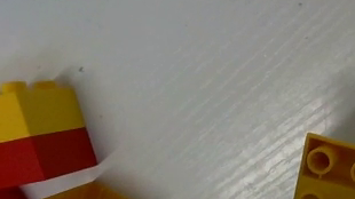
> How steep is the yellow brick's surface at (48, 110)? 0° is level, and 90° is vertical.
85 degrees
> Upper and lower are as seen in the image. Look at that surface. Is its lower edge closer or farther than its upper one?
closer
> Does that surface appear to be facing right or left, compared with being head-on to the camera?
right
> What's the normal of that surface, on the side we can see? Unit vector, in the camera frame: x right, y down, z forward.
(0.78, -0.22, -0.59)
